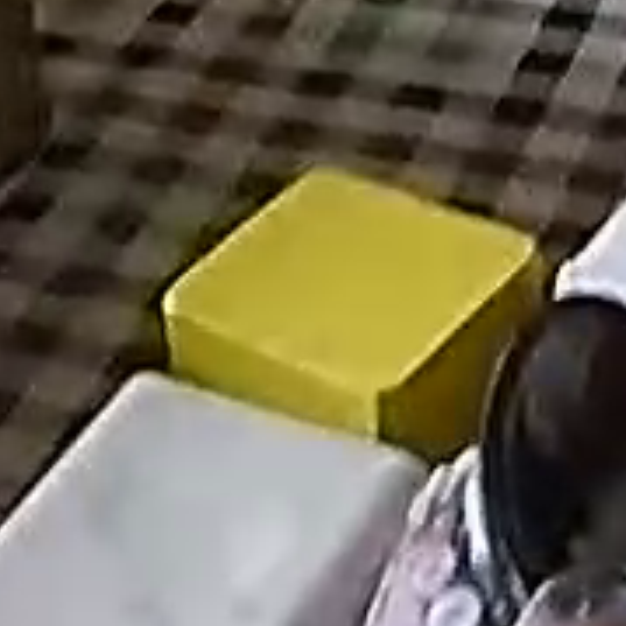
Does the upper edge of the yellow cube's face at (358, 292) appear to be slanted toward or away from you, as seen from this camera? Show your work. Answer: Normal (right, down, forward): x=-0.10, y=-0.78, z=-0.62
Result: away from me
